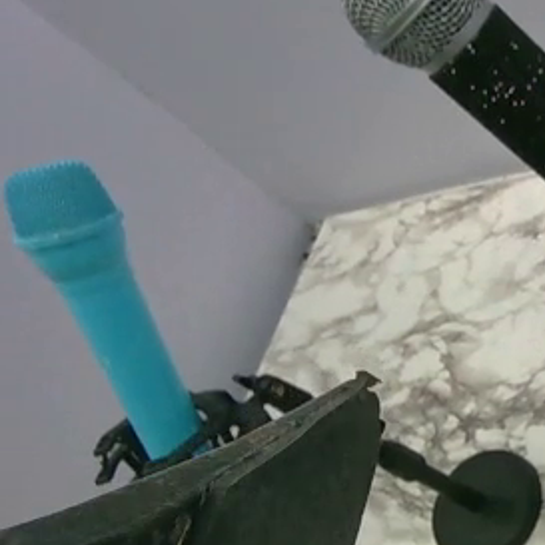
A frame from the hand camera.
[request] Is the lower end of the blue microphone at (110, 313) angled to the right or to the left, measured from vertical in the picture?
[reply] To the right.
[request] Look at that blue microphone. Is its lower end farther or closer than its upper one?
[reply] Farther.
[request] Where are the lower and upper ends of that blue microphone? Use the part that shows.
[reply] (177, 450) and (39, 166)
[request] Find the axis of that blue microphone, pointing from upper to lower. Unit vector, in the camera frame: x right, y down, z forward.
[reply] (0.30, 0.90, 0.32)
